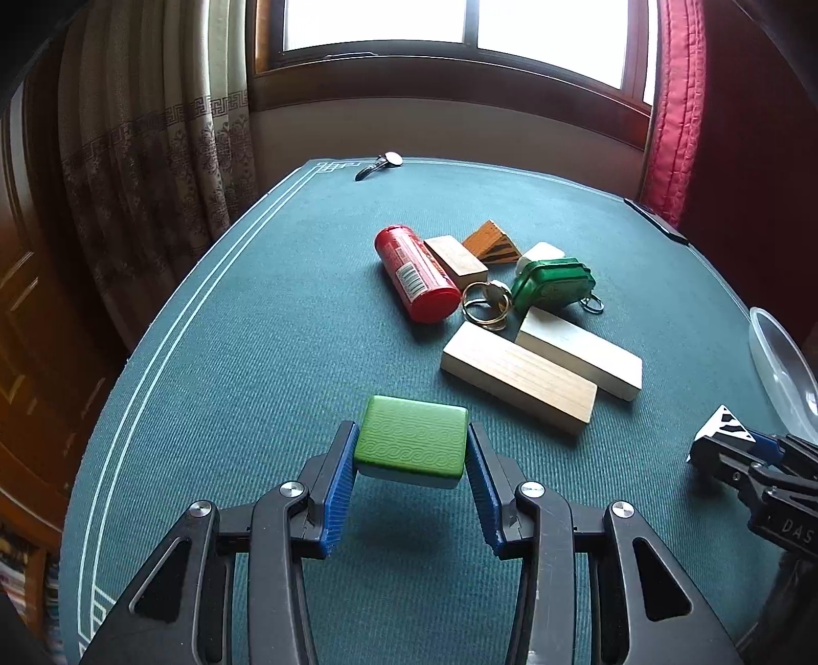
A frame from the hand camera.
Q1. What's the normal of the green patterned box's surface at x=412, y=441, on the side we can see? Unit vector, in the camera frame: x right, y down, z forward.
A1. (0.04, -0.73, -0.69)

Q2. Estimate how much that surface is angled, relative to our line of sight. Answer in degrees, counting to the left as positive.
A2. -3

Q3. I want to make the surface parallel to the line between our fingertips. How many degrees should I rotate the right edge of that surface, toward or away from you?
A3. turn it toward me by 1°

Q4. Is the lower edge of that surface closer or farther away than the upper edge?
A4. closer

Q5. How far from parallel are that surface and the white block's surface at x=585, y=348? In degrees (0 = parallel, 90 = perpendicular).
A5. 3°

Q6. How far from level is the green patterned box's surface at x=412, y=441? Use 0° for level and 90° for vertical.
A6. 2°

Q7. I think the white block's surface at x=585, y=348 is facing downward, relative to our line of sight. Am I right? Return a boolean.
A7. false

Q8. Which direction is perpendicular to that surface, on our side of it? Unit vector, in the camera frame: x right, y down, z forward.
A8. (0.04, -0.69, -0.72)

